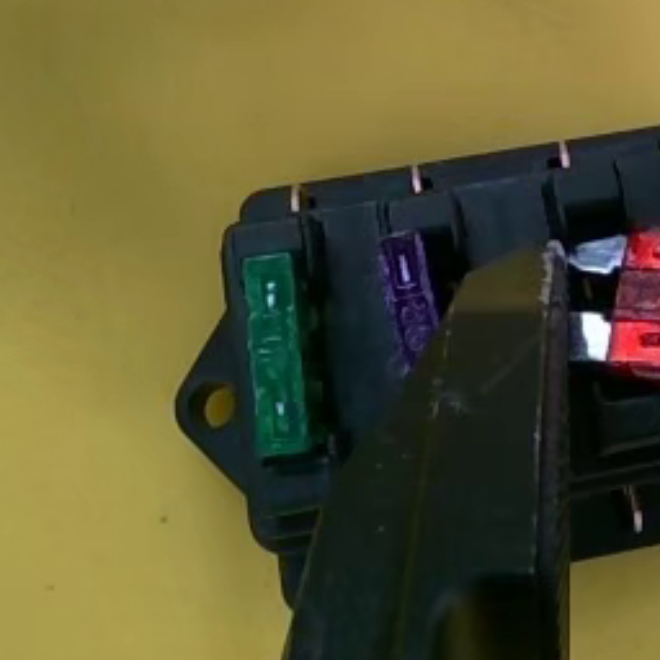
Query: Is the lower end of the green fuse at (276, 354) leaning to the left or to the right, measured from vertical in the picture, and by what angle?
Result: 5 degrees right
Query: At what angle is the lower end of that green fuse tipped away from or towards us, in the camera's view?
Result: 6 degrees towards
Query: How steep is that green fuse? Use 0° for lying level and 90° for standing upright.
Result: 3 degrees
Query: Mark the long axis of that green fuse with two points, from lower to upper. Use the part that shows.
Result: (285, 455) and (267, 255)
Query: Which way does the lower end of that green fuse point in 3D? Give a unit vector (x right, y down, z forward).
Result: (0.11, 0.99, -0.13)
